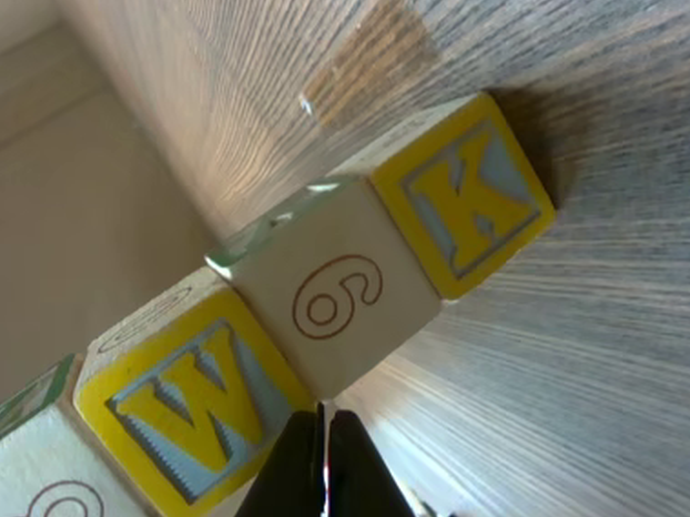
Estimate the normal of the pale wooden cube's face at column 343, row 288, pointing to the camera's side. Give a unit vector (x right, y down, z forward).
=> x=0.33, y=0.13, z=-0.93
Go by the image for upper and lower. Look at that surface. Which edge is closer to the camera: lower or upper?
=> the upper edge
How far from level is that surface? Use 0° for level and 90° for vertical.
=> 88°
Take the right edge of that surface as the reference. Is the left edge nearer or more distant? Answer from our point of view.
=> nearer
